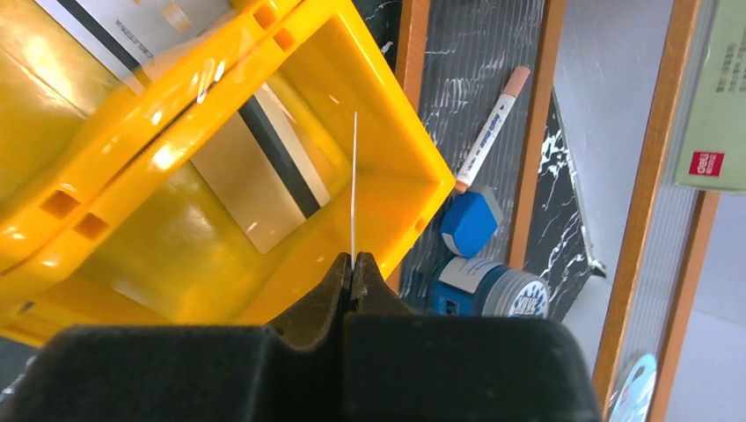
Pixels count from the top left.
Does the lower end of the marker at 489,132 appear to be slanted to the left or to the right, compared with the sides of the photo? left
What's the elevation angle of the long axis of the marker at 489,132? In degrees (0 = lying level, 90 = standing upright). 4 degrees
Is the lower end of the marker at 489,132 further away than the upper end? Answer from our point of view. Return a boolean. false
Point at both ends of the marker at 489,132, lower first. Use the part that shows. 458,191 and 523,66
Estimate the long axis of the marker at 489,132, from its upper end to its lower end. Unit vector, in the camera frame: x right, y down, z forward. [-0.49, 0.85, -0.19]
